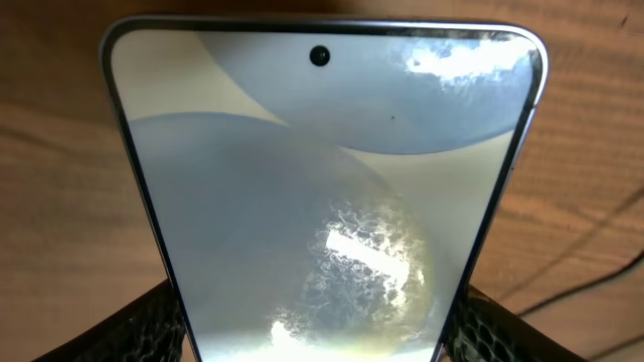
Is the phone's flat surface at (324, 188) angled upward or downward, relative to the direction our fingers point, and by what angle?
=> down by 2 degrees
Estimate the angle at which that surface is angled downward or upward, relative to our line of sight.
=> down by 29 degrees
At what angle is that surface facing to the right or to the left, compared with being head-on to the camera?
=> left by 2 degrees
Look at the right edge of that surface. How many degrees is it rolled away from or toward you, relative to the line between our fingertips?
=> toward by 1 degree
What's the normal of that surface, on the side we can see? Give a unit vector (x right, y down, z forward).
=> [-0.03, 0.47, -0.88]
